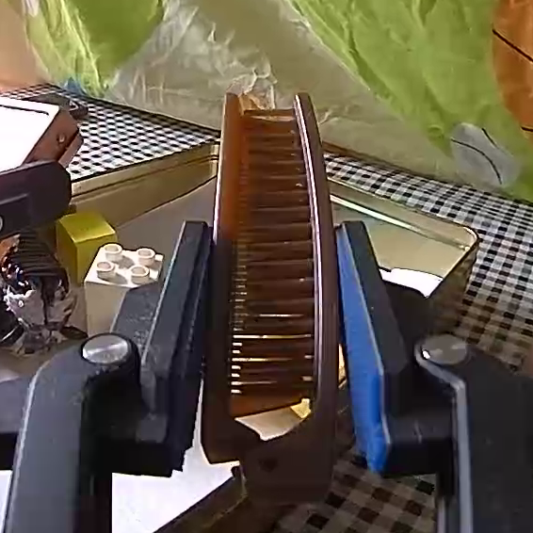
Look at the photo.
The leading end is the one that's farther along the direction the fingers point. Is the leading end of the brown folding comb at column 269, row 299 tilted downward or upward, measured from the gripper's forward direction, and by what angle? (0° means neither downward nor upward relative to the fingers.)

Up by 29°

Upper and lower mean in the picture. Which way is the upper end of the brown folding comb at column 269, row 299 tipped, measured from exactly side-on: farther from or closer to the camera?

Farther

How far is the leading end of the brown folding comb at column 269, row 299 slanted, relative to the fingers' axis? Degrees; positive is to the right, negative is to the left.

1

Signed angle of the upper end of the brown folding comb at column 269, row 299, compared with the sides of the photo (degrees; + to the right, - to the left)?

1

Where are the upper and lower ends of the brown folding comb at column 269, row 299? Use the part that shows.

column 272, row 93 and column 266, row 501

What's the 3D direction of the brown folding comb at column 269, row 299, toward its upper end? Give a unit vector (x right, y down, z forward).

x=0.02, y=-0.88, z=0.48

